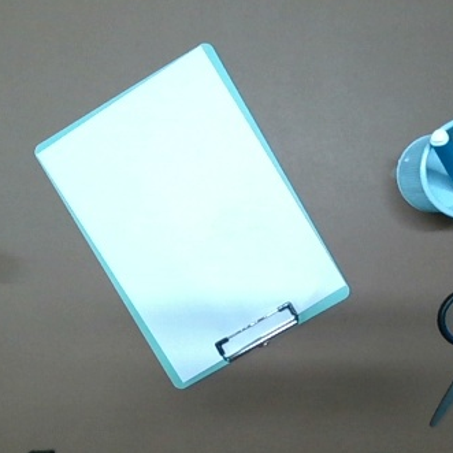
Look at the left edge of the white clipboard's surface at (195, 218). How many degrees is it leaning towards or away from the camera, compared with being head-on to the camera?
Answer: away by 8°
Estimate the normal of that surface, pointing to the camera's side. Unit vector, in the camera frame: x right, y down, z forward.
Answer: [-0.09, 0.01, -1.00]
